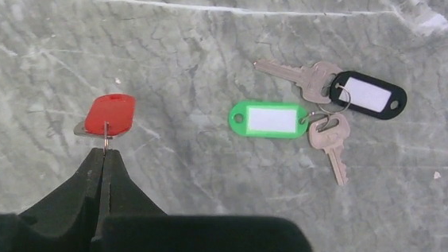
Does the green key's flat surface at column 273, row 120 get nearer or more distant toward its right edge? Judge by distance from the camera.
more distant
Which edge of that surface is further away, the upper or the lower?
the lower edge
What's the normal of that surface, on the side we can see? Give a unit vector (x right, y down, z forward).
(0.25, 0.17, -0.95)
